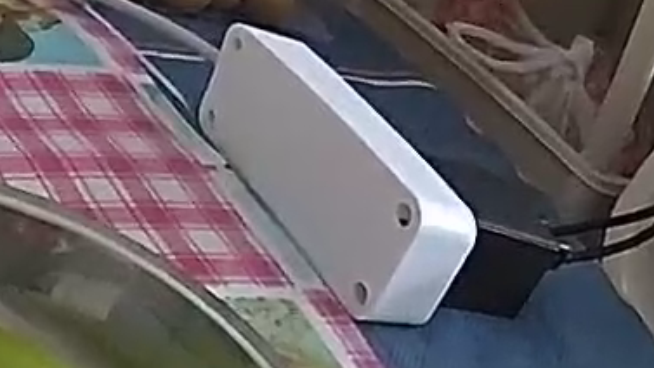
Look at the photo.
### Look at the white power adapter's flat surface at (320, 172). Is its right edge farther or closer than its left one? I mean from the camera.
closer

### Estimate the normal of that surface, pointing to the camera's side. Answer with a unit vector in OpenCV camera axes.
x=-0.71, y=-0.13, z=-0.69

